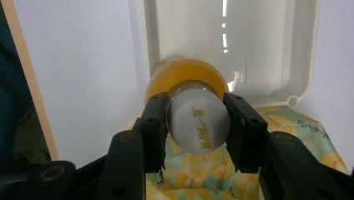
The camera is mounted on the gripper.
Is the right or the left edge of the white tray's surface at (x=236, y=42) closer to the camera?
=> the left edge
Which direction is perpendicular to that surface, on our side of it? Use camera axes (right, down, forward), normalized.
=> x=0.10, y=0.24, z=-0.96
